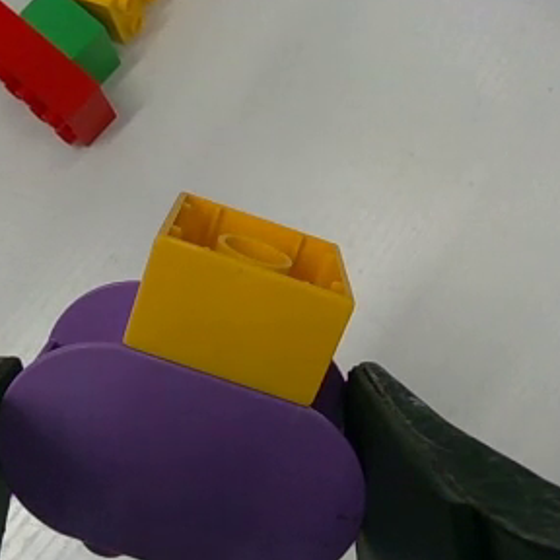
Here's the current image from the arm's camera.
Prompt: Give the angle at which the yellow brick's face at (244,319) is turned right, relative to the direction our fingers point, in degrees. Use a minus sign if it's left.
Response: -6

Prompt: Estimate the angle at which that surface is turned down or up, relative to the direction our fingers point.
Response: up by 30 degrees

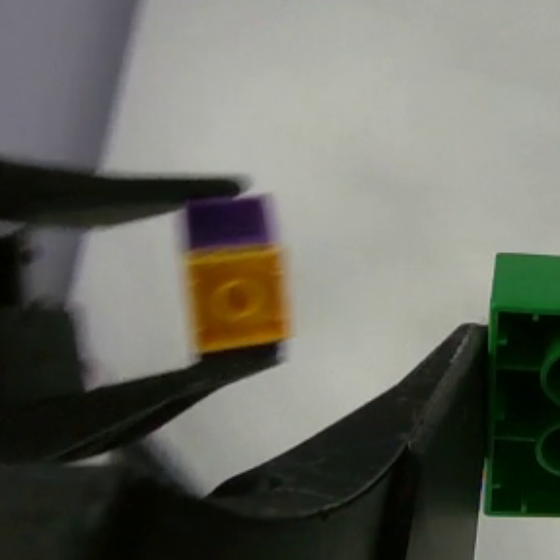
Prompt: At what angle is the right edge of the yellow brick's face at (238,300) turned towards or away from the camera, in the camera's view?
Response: away by 4 degrees

